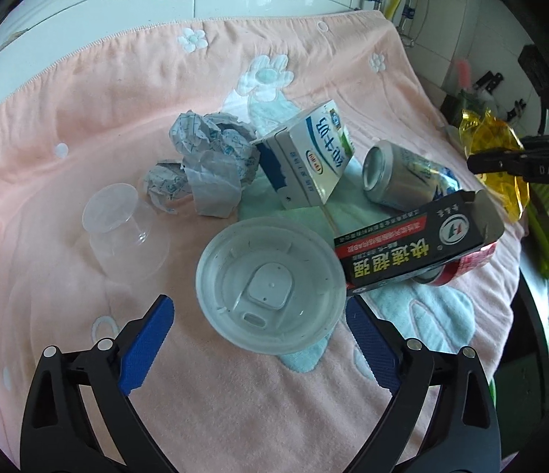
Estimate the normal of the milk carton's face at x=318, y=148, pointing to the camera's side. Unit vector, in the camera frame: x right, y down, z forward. x=0.72, y=-0.03, z=-0.70
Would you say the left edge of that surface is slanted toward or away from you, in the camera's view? toward
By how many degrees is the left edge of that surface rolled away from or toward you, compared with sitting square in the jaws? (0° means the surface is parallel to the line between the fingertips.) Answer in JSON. {"direction": "toward", "degrees": 41}
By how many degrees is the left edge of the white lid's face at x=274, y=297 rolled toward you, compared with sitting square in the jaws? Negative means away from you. 2
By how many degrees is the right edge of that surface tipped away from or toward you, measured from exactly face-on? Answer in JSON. {"direction": "away", "degrees": 6}
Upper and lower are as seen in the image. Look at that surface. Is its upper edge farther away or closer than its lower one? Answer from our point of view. farther away
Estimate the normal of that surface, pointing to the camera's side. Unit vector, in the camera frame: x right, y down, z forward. x=0.10, y=-0.56, z=-0.83
